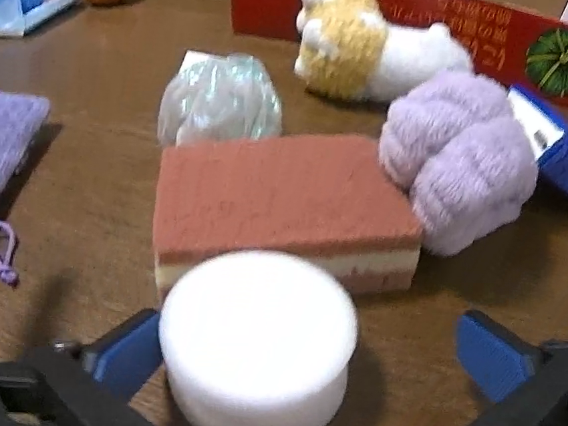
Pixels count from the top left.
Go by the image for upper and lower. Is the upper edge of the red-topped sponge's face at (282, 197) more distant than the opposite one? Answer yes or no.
yes
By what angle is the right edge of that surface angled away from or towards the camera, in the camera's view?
away from the camera by 3 degrees
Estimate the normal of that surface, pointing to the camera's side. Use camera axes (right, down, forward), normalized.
x=0.03, y=-0.77, z=-0.64
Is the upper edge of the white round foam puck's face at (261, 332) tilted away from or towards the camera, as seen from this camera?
away from the camera
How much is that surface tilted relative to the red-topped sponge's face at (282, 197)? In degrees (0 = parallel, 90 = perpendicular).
4 degrees
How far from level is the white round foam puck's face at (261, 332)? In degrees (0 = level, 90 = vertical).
5 degrees
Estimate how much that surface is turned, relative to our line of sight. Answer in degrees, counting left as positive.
-3
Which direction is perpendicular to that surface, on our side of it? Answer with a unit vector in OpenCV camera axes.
x=0.08, y=-0.73, z=-0.68
